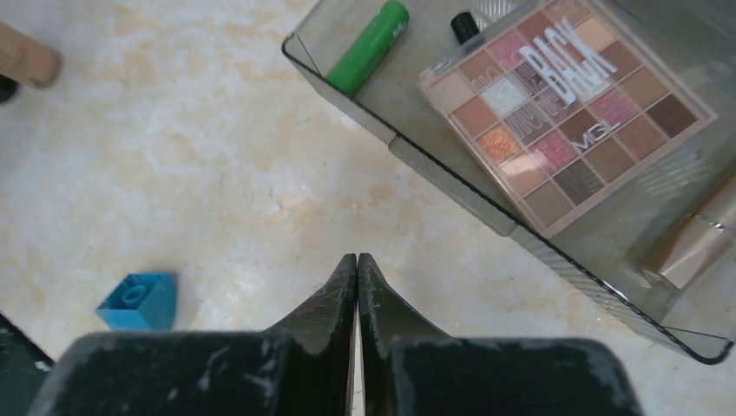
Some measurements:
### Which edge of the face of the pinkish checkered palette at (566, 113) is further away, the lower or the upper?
the upper edge

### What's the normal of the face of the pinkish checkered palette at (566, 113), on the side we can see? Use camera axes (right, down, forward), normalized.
x=-0.12, y=-0.17, z=-0.98

